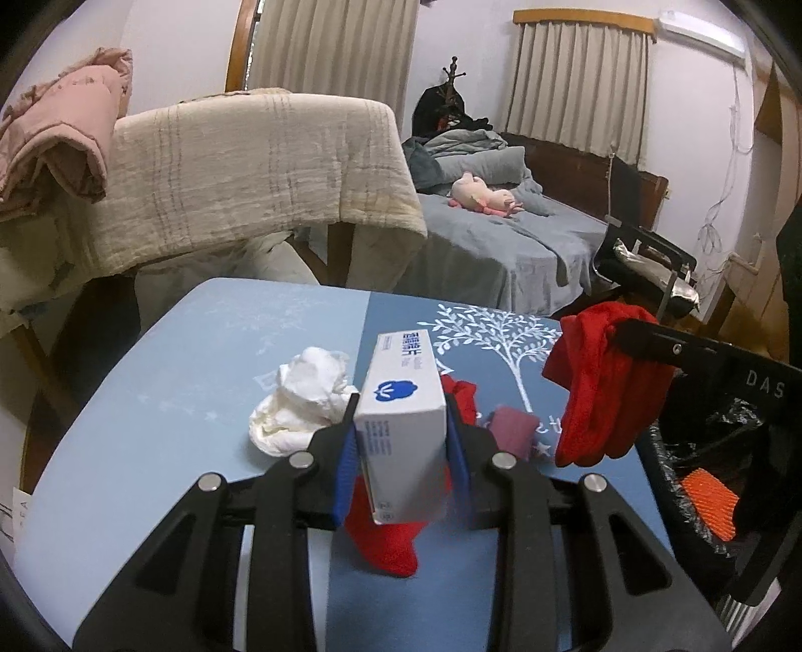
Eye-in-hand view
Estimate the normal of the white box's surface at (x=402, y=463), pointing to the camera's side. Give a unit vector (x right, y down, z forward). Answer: [0.00, 0.20, -0.98]
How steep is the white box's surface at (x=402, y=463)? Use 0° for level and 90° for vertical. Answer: 67°
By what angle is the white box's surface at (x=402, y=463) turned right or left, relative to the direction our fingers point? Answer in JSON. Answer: {"direction": "none", "degrees": 0}
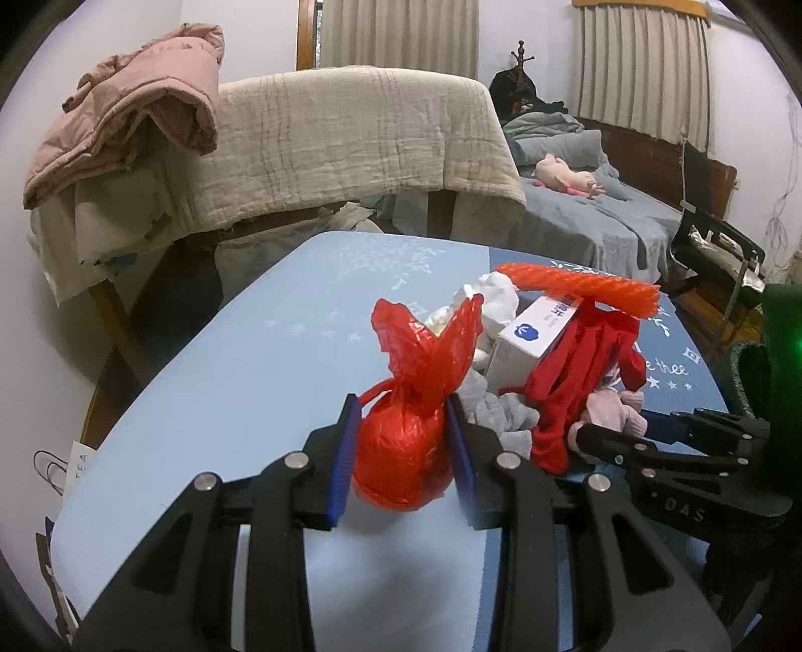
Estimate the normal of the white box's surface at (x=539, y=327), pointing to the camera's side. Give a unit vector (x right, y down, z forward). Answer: [0.03, -0.78, -0.63]
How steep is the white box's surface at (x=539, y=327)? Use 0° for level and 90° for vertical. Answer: 2°
